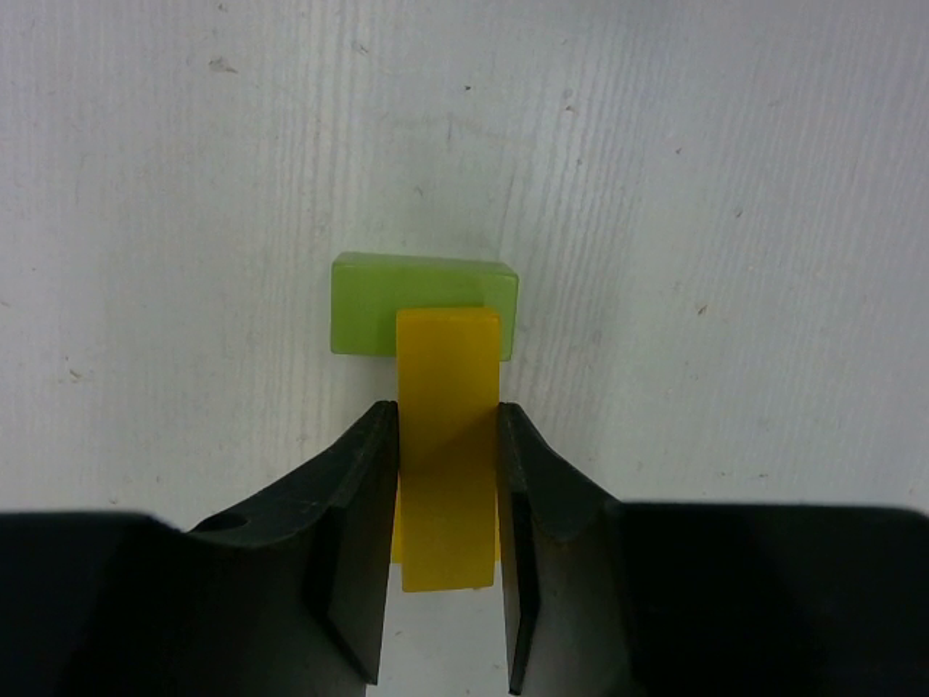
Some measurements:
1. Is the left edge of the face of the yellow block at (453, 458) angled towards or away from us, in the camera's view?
Towards.
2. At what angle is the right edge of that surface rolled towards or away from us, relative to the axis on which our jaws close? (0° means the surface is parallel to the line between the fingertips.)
Away by 10 deg.
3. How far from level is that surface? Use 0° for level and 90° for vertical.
3 deg.
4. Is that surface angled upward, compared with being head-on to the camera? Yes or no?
No.
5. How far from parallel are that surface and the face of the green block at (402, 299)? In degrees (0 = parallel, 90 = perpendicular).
5 deg.
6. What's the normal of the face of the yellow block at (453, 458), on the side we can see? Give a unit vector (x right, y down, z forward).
(0.17, 0.20, -0.97)
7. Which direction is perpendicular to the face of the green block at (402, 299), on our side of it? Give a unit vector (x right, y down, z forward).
(0.11, 0.12, -0.99)
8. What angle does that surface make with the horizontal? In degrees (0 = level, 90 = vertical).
5 deg.
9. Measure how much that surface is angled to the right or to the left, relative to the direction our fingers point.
Right by 8 deg.
